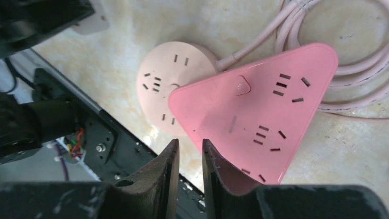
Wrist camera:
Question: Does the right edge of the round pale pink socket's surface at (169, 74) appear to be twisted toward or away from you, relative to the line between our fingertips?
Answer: Toward

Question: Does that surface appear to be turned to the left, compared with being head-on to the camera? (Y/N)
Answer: Y

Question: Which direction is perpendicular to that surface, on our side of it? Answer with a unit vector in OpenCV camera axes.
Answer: [-0.41, 0.21, -0.89]

